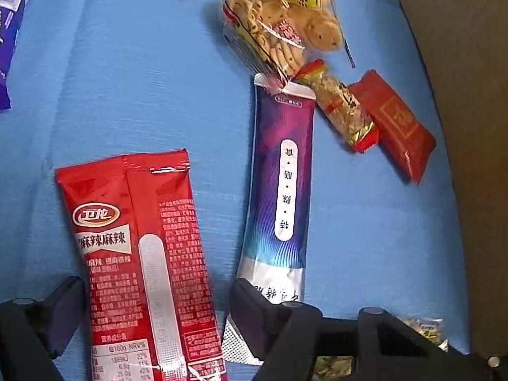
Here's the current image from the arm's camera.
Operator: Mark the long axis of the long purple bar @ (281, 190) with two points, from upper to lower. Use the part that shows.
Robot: (287, 78) and (268, 302)
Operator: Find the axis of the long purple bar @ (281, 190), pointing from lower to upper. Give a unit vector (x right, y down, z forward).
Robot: x=0.11, y=-0.91, z=0.40
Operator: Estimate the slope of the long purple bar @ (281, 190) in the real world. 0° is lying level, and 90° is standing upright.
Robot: 0°
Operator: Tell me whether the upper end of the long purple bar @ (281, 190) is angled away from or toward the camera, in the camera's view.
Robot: away
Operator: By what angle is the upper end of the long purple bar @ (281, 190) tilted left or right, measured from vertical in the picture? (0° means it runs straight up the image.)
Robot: 5° right
